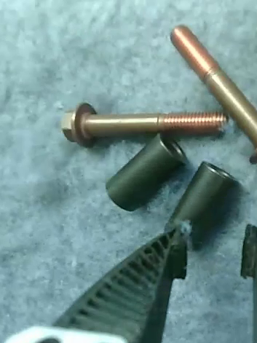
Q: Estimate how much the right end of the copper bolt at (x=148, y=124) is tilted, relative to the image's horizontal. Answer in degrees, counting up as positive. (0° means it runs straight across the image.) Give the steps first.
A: Ends: right (x=226, y=123); left (x=61, y=125)
Result: 1
